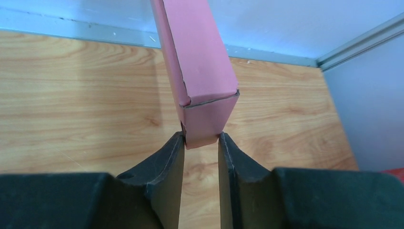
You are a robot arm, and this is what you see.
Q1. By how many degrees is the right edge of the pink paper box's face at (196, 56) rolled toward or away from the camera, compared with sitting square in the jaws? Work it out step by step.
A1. Normal (right, down, forward): (0.24, -0.39, -0.89)
Line between the fingertips: (1.00, -0.01, -0.01)
Result: 14 degrees away

